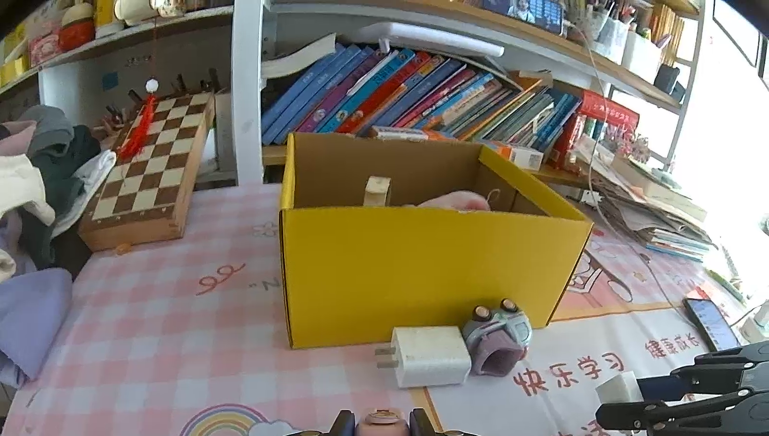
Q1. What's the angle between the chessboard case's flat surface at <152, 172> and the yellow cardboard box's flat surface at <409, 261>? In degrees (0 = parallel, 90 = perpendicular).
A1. 65 deg.

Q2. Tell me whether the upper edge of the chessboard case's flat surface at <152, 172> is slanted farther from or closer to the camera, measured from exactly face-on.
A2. Farther.

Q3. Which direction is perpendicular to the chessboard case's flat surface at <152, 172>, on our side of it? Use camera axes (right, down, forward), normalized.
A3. x=0.18, y=-0.62, z=-0.76

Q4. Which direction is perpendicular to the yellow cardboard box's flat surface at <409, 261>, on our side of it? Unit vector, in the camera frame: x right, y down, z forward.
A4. x=0.21, y=0.45, z=-0.87

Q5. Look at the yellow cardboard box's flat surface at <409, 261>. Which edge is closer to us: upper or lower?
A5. Upper.

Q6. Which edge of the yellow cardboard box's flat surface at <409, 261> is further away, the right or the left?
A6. Right.

